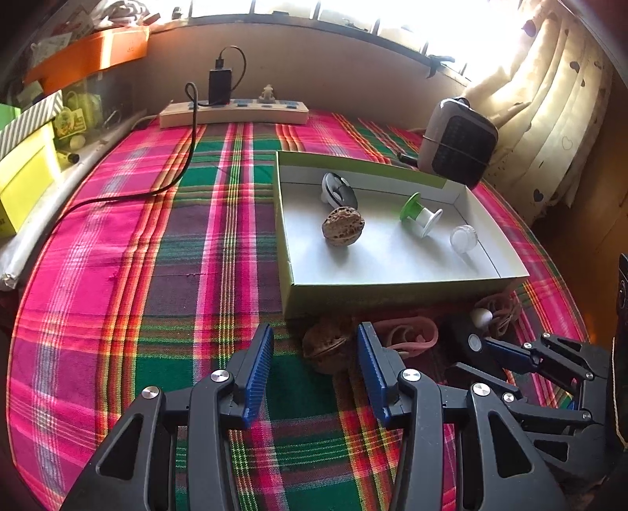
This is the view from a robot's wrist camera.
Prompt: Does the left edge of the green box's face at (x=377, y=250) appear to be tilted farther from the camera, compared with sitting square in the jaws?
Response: No.

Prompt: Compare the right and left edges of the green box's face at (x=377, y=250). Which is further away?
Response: The right edge.

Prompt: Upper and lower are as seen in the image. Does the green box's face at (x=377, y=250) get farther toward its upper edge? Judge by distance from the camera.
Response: Yes.

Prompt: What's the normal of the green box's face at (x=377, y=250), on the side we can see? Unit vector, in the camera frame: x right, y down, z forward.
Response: (0.20, -0.64, -0.75)

